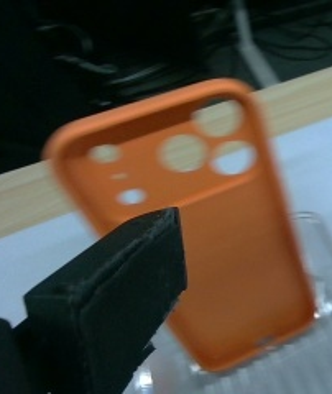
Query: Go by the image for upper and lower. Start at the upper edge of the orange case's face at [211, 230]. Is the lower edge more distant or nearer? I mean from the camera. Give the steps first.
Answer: Normal (right, down, forward): (0.02, 0.49, -0.87)
Result: more distant
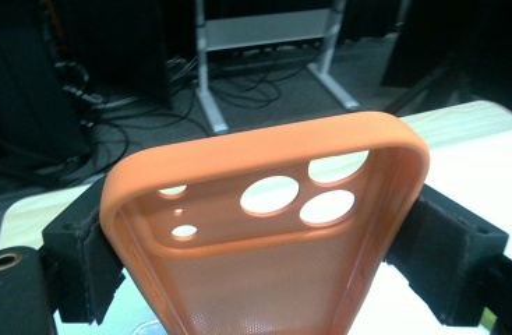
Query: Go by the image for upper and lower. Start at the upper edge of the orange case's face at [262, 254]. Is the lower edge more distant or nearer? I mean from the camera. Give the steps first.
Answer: Normal (right, down, forward): (0.18, 0.58, -0.79)
Result: more distant
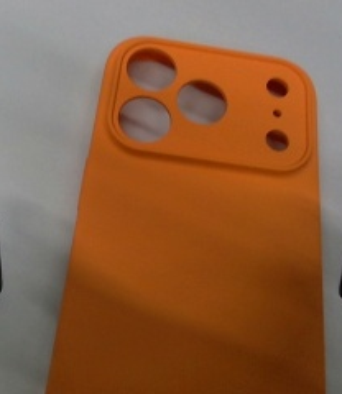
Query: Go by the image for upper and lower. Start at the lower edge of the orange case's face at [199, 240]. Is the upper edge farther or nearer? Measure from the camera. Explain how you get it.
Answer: Normal (right, down, forward): (0.17, -0.27, -0.95)
Result: farther
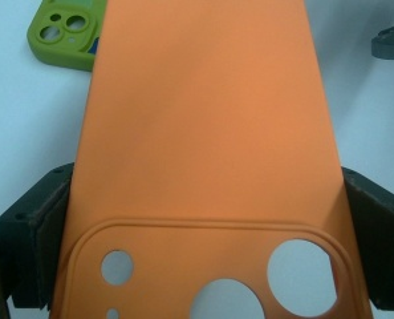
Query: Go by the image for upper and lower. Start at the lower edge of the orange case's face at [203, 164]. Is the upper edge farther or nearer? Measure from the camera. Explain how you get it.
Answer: Normal (right, down, forward): (0.06, -0.36, -0.93)
Result: farther
